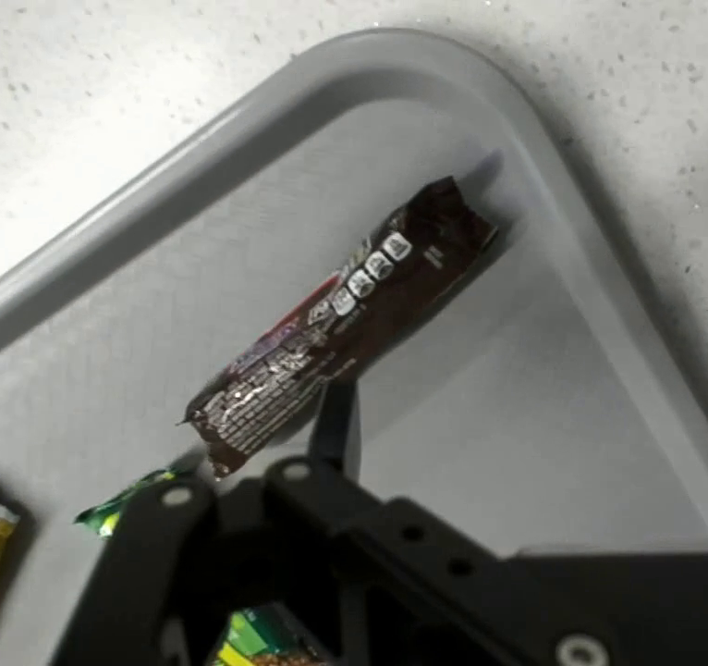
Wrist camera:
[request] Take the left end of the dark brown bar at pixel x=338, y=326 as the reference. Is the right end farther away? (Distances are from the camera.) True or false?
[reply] False
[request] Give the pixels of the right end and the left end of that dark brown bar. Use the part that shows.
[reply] x=477, y=205 and x=192, y=452
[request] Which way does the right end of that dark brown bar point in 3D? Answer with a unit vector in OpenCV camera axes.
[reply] x=0.71, y=-0.61, z=-0.34
